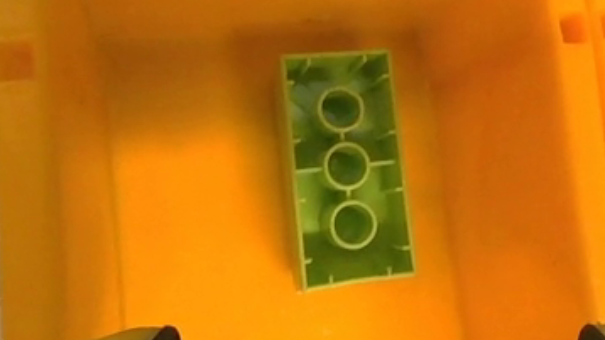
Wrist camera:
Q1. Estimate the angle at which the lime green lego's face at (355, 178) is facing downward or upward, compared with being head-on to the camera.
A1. up by 5 deg

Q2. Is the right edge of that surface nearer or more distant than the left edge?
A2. more distant

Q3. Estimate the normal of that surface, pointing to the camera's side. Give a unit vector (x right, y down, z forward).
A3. (0.08, -0.10, -0.99)

